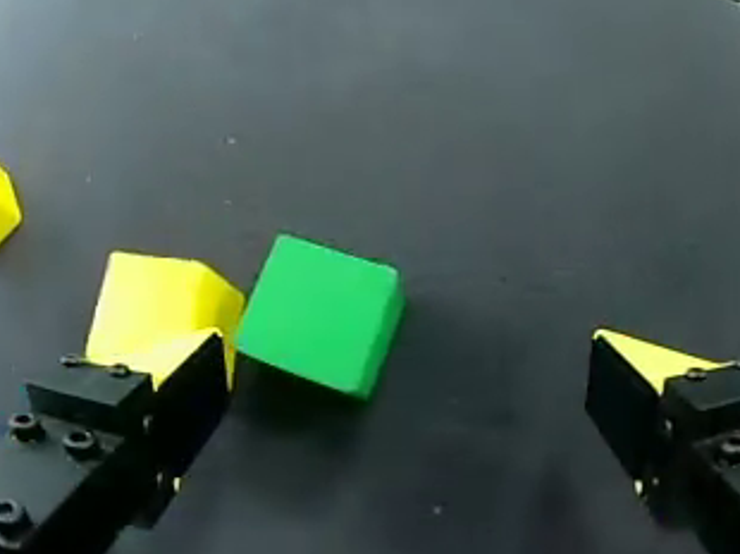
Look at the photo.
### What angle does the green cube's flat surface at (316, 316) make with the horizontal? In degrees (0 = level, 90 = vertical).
1 degree

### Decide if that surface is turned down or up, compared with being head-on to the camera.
up

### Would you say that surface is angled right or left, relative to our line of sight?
left

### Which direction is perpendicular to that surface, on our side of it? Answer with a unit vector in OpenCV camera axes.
[-0.10, -0.29, -0.95]

